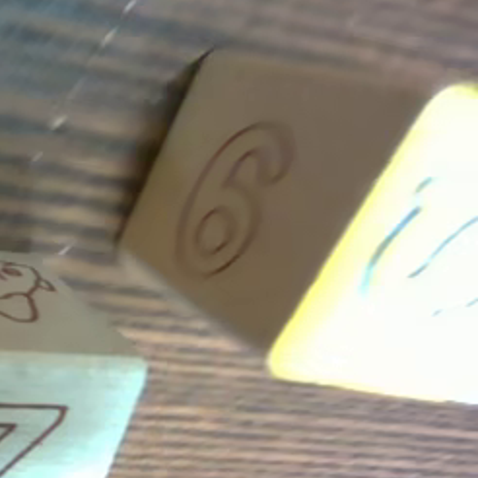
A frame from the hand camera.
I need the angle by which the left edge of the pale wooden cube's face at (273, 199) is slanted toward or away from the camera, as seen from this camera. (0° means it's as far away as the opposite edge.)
41 degrees away
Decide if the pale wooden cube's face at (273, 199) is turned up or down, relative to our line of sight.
Up
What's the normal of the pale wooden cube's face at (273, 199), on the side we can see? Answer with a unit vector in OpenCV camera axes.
x=-0.66, y=-0.21, z=-0.72
